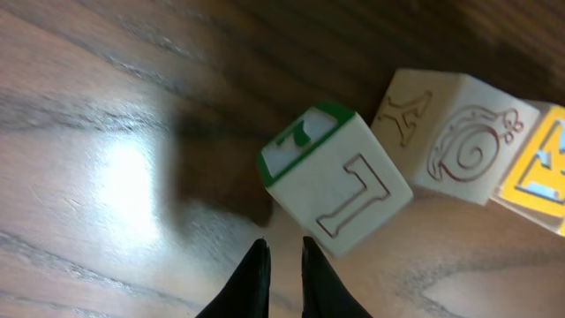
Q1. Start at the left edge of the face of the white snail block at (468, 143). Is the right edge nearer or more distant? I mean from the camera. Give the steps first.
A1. Normal (right, down, forward): x=0.16, y=0.30, z=-0.94
Result: More distant

